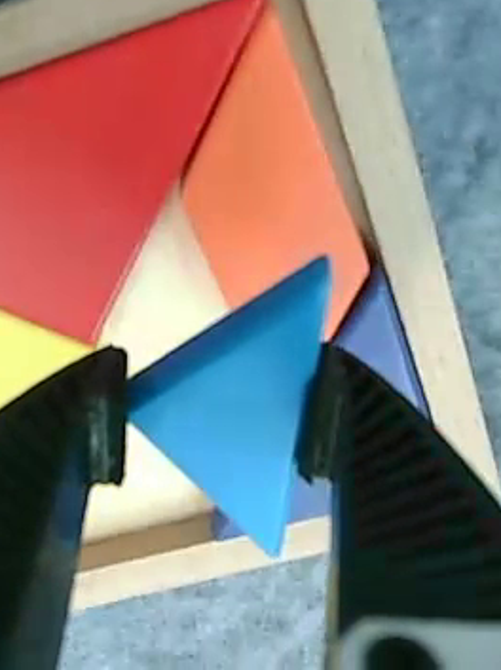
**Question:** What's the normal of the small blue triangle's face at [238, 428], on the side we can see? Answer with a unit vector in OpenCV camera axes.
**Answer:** (0.12, 0.49, -0.86)

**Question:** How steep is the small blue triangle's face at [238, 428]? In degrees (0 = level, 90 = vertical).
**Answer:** 6°.

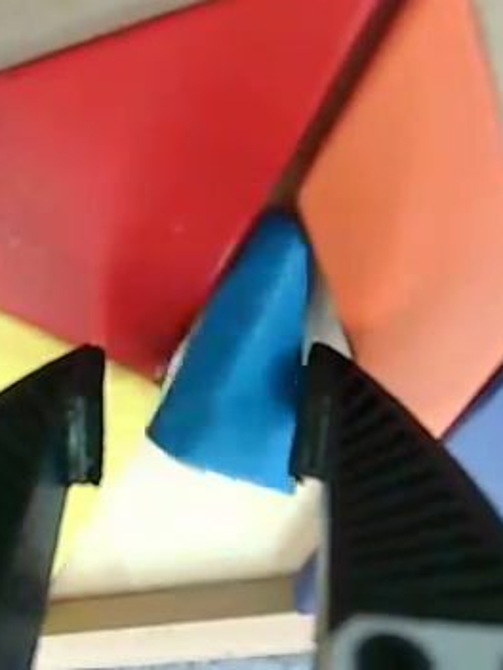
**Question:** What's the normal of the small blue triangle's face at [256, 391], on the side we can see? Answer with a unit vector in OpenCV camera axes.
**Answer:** (0.49, 0.36, -0.79)

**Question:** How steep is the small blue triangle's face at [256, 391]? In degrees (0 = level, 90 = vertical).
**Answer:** 36°.

